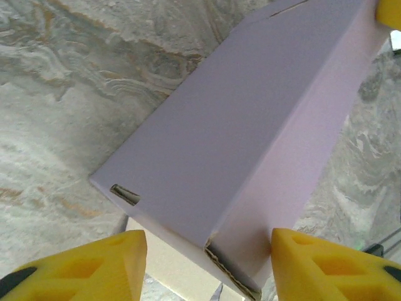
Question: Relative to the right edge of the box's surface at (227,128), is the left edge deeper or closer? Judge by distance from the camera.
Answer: deeper

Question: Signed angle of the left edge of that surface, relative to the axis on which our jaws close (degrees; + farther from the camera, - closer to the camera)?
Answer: 32

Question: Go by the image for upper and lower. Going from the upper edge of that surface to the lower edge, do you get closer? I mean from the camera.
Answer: yes

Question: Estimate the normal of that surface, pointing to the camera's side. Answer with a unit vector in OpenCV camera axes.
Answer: x=-0.54, y=-0.67, z=-0.50

